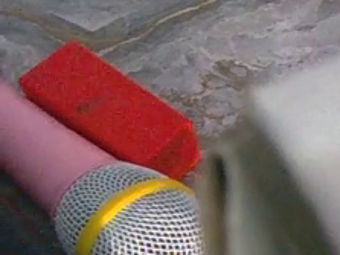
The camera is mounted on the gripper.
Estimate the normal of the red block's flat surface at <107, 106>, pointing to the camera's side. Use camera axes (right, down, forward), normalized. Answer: x=-0.16, y=-0.54, z=-0.83
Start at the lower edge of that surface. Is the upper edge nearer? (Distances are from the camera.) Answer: No.
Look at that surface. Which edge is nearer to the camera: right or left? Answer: The right edge.
